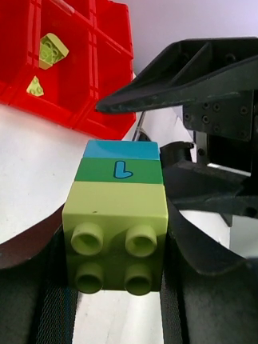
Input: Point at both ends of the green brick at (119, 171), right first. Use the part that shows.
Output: (162, 173) and (75, 169)
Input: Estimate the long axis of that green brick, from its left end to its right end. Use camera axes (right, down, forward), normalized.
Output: x=1.00, y=0.05, z=-0.08
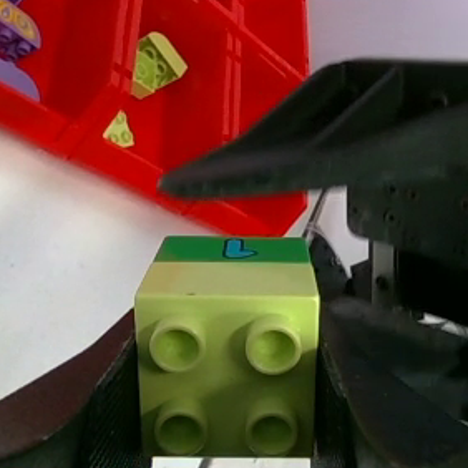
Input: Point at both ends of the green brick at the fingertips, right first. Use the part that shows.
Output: (309, 250) and (156, 250)
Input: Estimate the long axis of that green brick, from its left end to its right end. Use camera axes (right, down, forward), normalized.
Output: x=0.99, y=0.01, z=0.11
